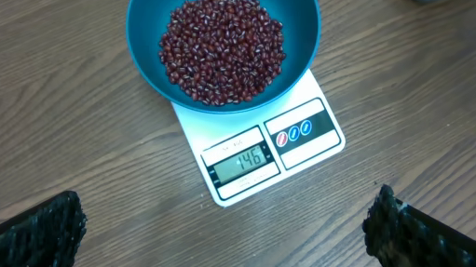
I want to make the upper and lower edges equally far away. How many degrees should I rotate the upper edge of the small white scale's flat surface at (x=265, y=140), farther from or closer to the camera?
Turn it 2° closer to the camera.
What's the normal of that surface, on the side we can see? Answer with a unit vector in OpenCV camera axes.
x=0.06, y=-0.05, z=-1.00
